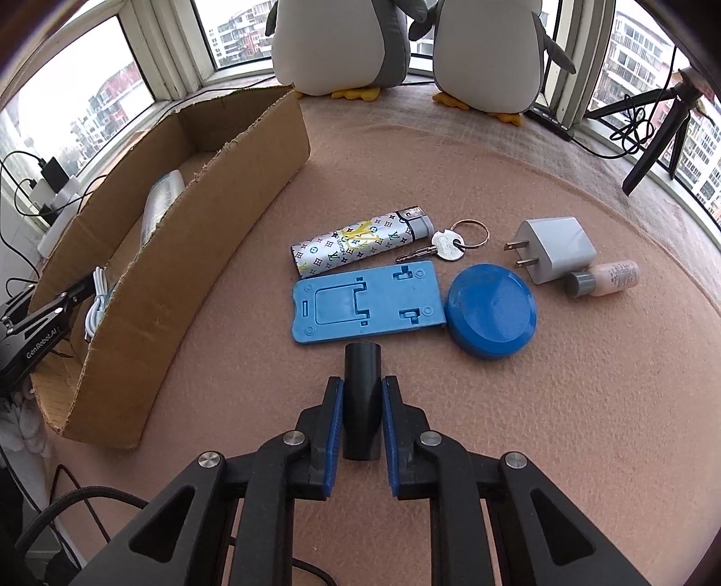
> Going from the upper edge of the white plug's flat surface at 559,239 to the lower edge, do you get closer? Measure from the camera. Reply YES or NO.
YES
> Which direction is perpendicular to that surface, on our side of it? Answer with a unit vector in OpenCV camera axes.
x=-0.05, y=-0.45, z=-0.89
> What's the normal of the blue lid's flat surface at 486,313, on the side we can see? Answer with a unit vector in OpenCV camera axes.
x=-0.09, y=-0.46, z=-0.88
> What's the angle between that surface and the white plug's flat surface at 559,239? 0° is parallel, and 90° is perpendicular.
3 deg
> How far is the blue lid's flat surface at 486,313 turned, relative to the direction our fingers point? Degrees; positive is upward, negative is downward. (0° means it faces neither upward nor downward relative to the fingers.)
38
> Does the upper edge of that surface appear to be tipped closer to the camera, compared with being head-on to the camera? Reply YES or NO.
NO
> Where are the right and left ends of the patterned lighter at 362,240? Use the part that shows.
430,218 and 295,264
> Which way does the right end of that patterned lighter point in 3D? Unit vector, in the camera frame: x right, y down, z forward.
x=0.93, y=-0.34, z=0.09
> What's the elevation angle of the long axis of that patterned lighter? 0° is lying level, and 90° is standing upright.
0 deg
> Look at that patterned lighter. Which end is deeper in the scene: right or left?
right
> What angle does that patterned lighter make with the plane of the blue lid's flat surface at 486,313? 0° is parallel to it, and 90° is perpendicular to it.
0 deg
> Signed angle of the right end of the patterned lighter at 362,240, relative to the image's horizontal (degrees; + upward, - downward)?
19
